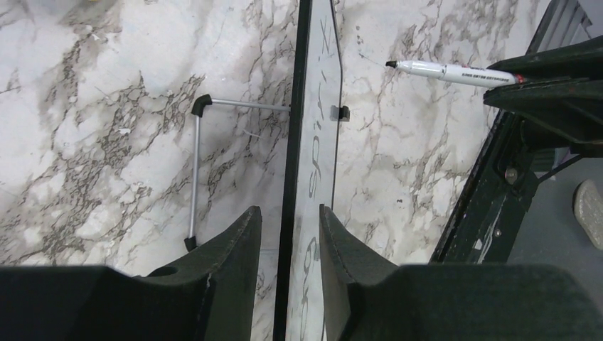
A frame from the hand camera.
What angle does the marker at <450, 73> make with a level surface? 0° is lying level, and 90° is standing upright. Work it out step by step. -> Ends: left <385, 63>; right <525, 84>
Axis, right to left (right, down, forward): x=-0.99, y=-0.10, z=-0.10
Up: x=0.40, y=-0.04, z=-0.92
Result: 17 degrees
